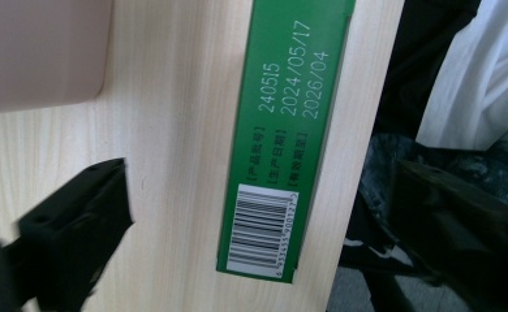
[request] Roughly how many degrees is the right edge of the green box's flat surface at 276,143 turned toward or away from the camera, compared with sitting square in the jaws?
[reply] 4 degrees toward
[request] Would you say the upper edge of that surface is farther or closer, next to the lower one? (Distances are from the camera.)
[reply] closer
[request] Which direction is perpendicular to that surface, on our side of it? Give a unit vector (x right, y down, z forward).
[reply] [0.01, 0.22, -0.98]
